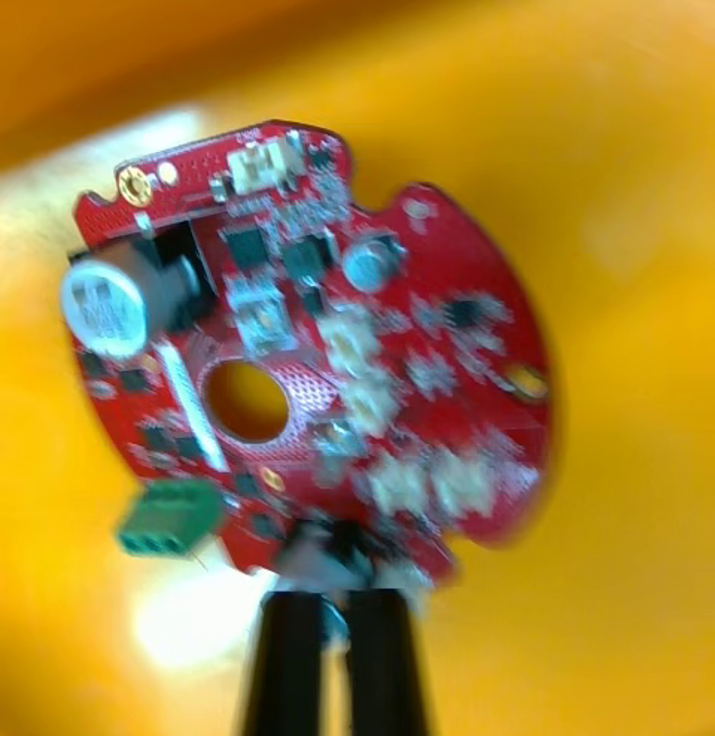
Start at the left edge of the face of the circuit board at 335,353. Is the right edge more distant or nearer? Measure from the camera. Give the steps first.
Normal (right, down, forward): [-0.14, 0.38, -0.91]
Result: nearer

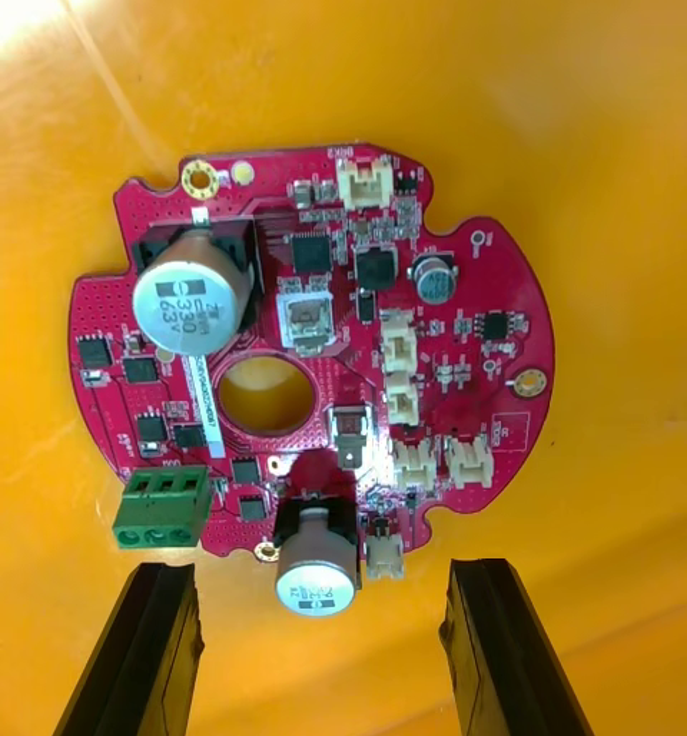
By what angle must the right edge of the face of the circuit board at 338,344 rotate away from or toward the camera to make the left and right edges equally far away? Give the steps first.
Normal (right, down, forward): [0.06, 0.51, -0.86]
Result: turn it 3 deg toward the camera

